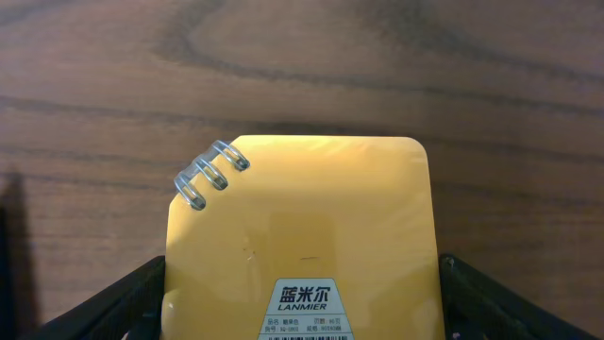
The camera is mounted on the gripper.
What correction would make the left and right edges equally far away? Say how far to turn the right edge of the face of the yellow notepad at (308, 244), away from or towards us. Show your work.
Normal (right, down, forward): [0.01, -0.26, -0.97]
Result: Turn it 2° towards us.
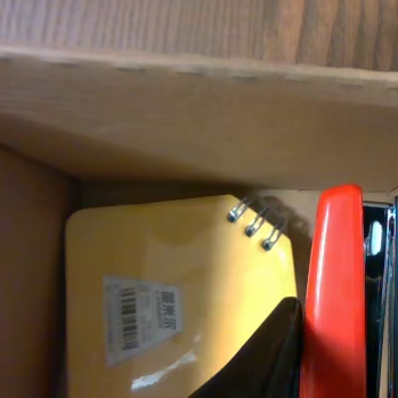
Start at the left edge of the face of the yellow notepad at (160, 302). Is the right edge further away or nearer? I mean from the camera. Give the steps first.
Normal (right, down, forward): [-0.17, -0.16, -0.97]
Result: Nearer.
